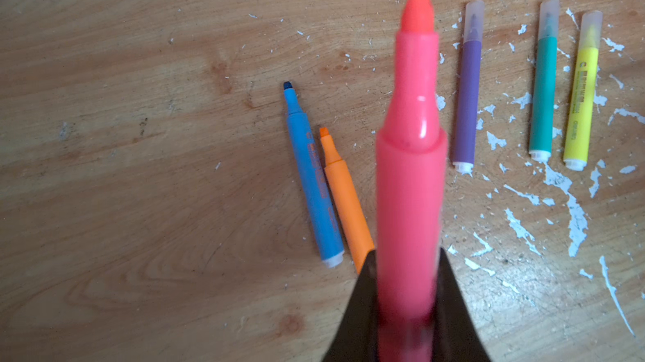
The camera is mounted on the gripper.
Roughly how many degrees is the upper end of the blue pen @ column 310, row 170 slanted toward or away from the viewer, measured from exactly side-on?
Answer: 7° away.
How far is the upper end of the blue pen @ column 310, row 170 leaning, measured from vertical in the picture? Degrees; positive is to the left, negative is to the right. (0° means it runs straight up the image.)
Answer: 14
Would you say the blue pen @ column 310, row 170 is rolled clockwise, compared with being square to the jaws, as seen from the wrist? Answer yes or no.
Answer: No.
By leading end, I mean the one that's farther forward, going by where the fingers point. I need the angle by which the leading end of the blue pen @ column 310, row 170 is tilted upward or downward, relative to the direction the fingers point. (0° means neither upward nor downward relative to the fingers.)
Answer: 50° up.
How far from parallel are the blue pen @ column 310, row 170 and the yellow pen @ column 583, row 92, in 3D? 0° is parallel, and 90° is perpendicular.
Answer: 37°.
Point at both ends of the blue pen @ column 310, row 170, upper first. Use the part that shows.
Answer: column 288, row 81 and column 334, row 266
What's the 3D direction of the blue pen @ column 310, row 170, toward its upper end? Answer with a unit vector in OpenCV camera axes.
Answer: x=-0.29, y=-0.96, z=0.08
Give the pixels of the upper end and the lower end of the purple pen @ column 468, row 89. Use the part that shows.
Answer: column 475, row 0 and column 462, row 173
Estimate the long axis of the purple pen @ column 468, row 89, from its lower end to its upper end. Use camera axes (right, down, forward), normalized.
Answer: x=0.17, y=-0.99, z=-0.03
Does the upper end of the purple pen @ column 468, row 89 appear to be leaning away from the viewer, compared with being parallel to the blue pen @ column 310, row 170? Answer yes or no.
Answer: Yes.
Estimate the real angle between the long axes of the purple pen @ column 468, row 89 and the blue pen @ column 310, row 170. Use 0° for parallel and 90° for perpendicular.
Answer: 27°.
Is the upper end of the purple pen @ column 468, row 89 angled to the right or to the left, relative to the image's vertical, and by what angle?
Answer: 4° right.
